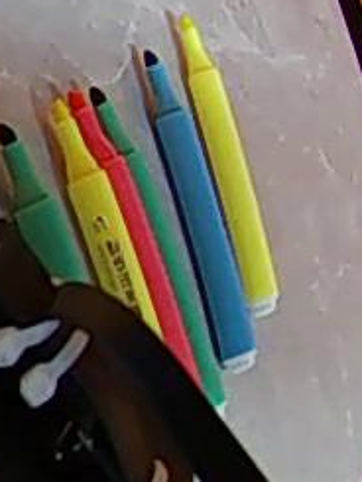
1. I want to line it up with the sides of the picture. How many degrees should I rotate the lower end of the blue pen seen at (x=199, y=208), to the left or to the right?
Turn it left by 17°.
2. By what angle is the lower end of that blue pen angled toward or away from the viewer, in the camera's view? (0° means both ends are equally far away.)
Toward by 3°.
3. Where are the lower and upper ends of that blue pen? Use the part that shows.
(x=243, y=370) and (x=146, y=49)
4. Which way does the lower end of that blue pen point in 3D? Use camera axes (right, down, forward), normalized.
x=0.32, y=0.95, z=-0.04
